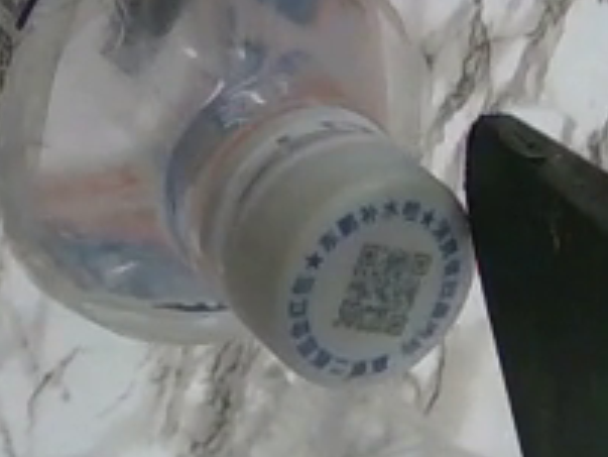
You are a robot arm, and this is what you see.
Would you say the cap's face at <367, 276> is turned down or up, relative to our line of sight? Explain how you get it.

Normal (right, down, forward): [0.44, 0.44, -0.78]
Result: Down.

